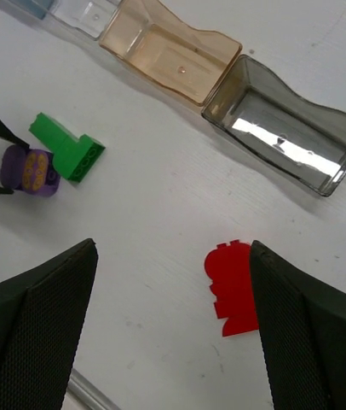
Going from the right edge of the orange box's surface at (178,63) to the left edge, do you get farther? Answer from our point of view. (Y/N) Y
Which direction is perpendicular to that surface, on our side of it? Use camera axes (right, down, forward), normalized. [-0.30, -0.06, -0.95]
